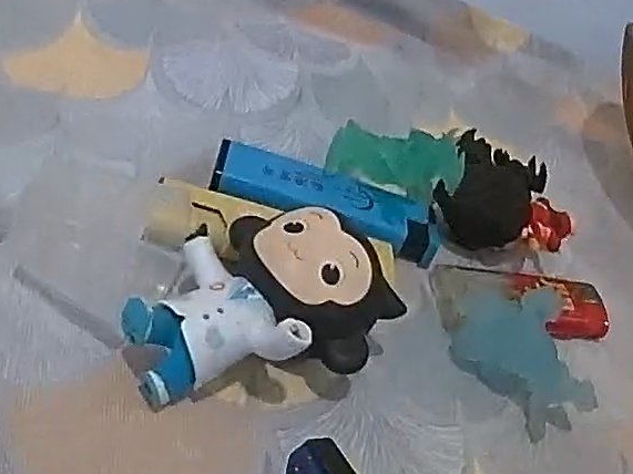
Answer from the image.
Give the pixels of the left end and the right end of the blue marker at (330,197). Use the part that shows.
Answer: (217,160) and (442,237)
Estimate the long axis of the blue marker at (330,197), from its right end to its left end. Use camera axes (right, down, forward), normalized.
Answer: [-0.94, -0.31, -0.16]
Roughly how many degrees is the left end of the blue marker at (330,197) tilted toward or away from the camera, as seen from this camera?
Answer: toward the camera by 10 degrees
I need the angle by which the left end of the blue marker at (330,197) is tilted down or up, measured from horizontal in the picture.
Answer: up by 19 degrees
